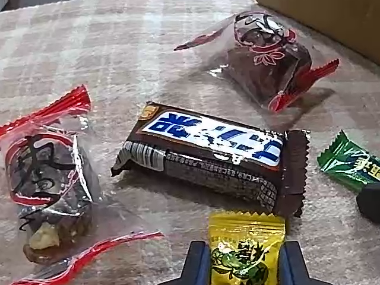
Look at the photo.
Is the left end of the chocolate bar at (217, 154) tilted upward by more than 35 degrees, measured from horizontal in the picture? No.
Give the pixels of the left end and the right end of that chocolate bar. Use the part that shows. (123, 125) and (310, 183)
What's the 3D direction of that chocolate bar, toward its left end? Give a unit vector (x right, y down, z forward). (-0.94, -0.29, 0.16)
